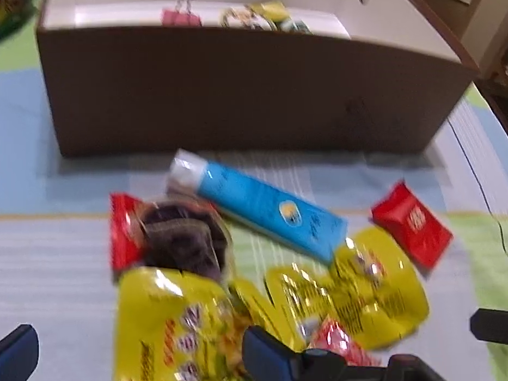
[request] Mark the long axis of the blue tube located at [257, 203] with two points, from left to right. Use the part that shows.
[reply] [172, 162] and [340, 247]
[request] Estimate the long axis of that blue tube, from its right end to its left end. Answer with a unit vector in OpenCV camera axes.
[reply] x=-0.88, y=-0.43, z=-0.20
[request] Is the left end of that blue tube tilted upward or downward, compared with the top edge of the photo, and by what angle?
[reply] Upward by 27 degrees.
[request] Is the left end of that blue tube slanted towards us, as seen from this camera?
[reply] Yes.
